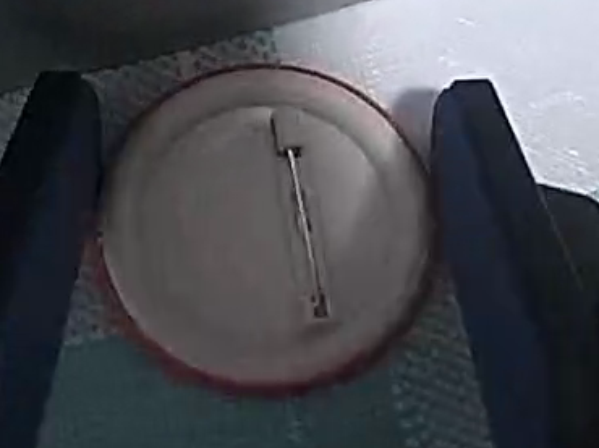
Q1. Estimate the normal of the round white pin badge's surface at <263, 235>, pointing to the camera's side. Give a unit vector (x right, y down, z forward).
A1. [0.07, -0.20, -0.98]

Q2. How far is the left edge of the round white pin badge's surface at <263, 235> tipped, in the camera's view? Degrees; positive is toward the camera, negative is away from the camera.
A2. 2

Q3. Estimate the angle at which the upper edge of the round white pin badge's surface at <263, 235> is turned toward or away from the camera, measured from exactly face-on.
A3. away by 11°

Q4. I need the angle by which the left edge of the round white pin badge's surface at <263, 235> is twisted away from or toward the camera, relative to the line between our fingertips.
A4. toward by 1°

